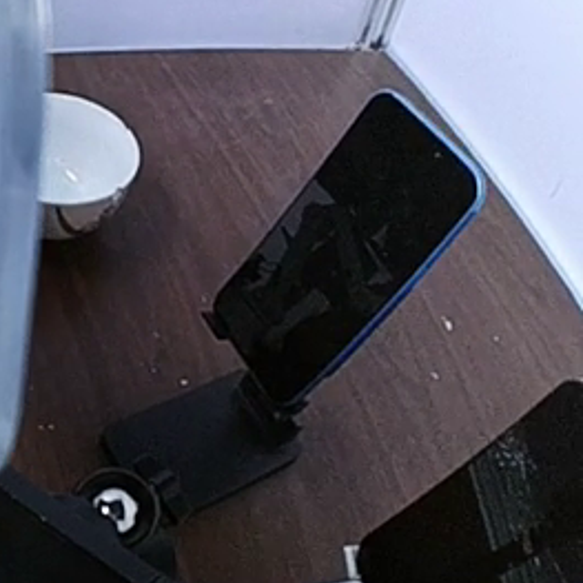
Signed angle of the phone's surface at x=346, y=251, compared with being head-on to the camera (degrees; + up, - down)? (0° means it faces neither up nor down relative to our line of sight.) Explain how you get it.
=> Normal (right, down, forward): x=-0.52, y=0.00, z=-0.86
Result: 3
